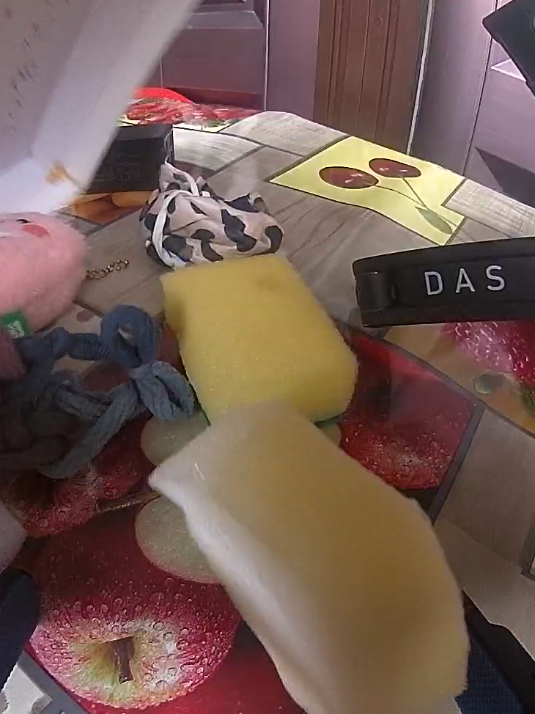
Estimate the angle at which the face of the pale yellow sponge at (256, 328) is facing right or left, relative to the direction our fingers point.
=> 2 degrees left
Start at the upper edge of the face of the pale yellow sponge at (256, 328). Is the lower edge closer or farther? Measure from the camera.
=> closer
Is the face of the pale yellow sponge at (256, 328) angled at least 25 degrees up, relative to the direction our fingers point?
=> yes
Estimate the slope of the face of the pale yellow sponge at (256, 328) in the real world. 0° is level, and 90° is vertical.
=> 4 degrees
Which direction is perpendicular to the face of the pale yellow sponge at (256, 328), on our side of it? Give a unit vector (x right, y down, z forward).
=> (0.06, -0.66, -0.75)
